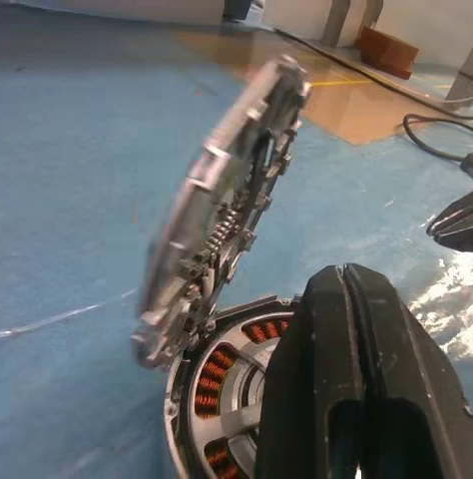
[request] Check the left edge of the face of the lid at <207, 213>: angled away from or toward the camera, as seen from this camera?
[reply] toward
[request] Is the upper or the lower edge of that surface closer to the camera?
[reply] upper
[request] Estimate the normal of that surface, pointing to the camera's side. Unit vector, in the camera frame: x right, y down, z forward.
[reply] (0.88, 0.41, -0.22)
